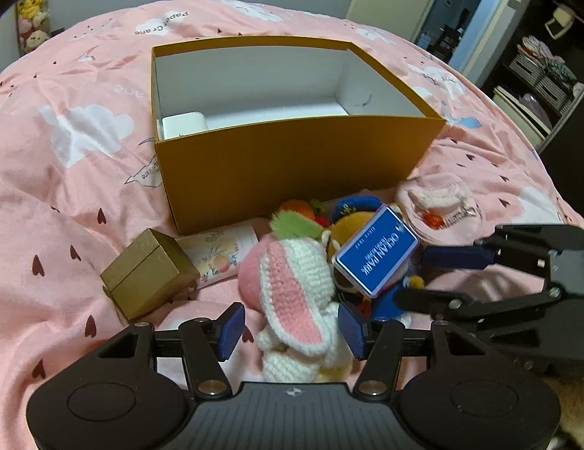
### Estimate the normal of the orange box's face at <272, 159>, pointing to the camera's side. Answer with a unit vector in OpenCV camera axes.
[0.38, 0.79, -0.48]

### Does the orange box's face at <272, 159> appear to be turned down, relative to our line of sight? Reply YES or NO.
YES

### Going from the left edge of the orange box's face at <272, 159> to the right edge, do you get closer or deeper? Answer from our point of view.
Deeper

